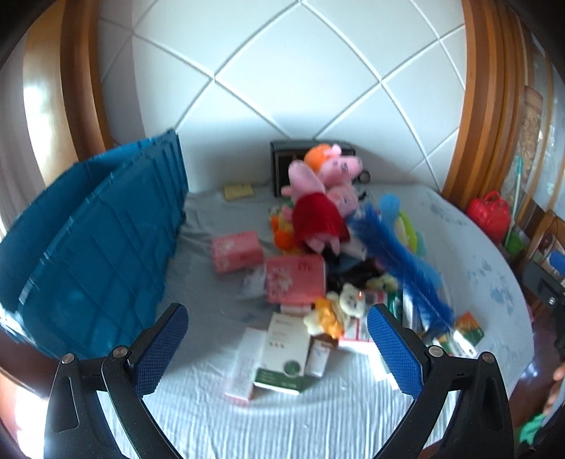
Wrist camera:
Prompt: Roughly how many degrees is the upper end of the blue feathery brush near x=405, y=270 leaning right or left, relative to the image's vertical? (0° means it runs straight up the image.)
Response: 38 deg left.

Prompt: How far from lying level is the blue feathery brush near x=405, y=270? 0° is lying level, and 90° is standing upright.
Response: 19 deg.

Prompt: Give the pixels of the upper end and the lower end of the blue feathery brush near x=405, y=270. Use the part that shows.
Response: x=356, y=213 and x=448, y=331

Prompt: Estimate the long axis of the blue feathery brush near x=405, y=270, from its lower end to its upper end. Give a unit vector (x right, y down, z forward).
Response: x=-0.58, y=-0.72, z=0.39

